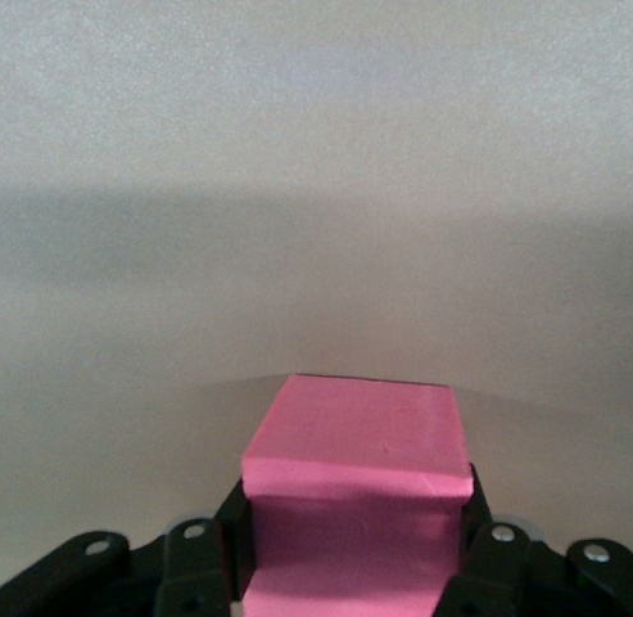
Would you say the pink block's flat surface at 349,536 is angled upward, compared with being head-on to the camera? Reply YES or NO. NO
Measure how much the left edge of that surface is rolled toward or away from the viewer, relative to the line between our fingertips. Away from the viewer by 2 degrees.
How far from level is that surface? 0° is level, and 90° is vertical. 2 degrees.
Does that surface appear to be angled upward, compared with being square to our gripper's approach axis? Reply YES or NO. NO
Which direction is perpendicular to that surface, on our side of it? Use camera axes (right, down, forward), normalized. x=-0.18, y=0.27, z=-0.95
